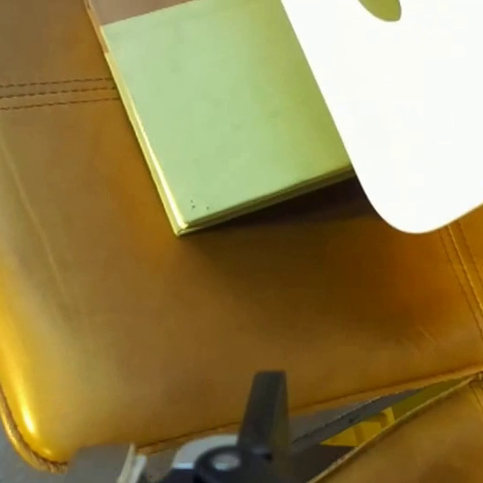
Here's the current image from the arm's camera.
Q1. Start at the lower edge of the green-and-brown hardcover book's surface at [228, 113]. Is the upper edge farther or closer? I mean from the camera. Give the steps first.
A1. Normal (right, down, forward): (0.00, -0.22, -0.97)
Result: Farther

